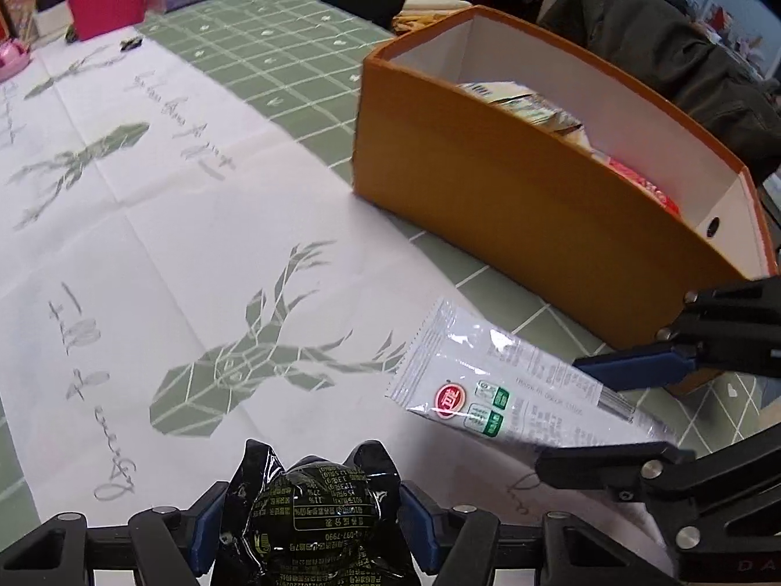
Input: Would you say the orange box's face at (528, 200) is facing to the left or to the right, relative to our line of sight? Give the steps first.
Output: Normal (right, down, forward): x=-0.48, y=0.67, z=-0.56
Result: left
